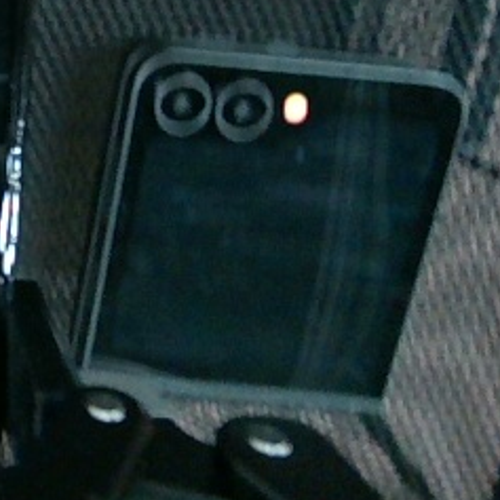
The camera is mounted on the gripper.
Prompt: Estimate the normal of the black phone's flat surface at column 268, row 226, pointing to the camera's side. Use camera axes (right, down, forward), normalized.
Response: [0.33, 0.48, -0.82]

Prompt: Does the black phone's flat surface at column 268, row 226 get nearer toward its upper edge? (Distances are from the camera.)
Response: Yep

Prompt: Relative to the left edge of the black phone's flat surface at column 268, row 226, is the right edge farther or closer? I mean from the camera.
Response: Farther

